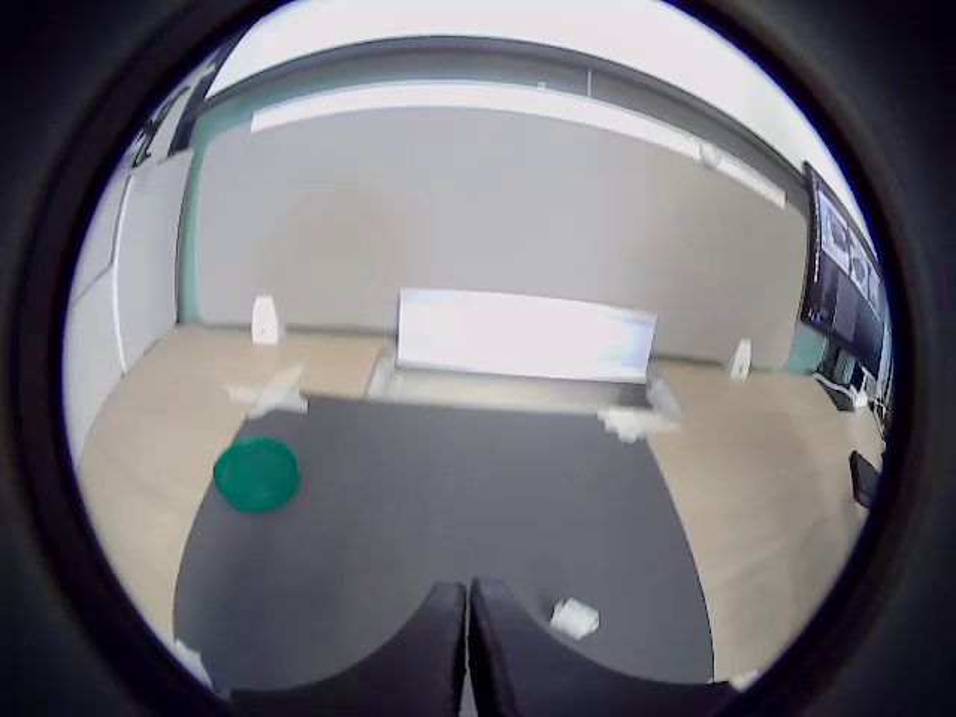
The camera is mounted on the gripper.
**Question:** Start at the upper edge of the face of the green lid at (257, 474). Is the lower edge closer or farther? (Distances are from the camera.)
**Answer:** Closer

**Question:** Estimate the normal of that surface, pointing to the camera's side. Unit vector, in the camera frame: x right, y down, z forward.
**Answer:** x=0.09, y=-0.87, z=-0.49

